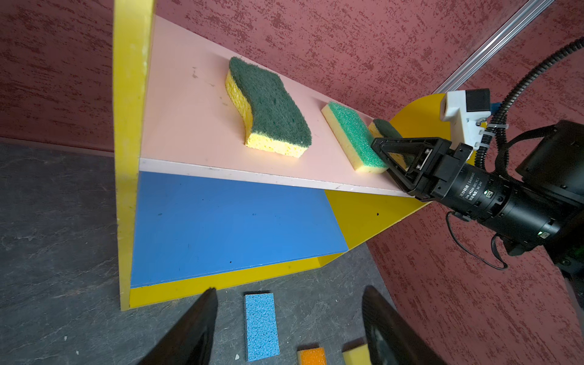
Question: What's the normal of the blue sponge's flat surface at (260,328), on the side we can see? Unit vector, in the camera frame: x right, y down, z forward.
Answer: x=0.52, y=-0.59, z=-0.63

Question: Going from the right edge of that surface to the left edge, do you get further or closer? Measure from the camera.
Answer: Closer

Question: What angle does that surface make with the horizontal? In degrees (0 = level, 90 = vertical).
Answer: 0 degrees

